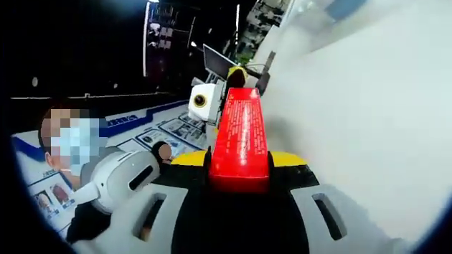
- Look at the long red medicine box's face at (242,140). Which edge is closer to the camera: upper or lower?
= Lower.
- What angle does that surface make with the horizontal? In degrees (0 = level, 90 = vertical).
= 68 deg.
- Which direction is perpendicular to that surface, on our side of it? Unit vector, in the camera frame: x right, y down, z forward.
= x=-0.01, y=-0.79, z=-0.62
